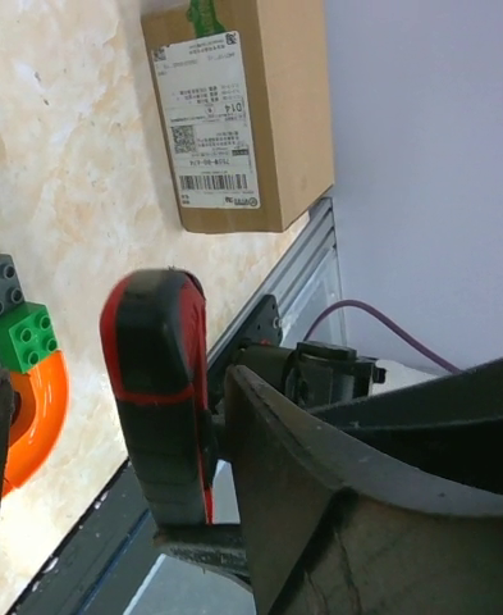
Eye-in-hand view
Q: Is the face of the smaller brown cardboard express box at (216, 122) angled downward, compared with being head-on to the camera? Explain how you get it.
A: Normal (right, down, forward): x=-0.44, y=0.48, z=-0.76
Result: yes
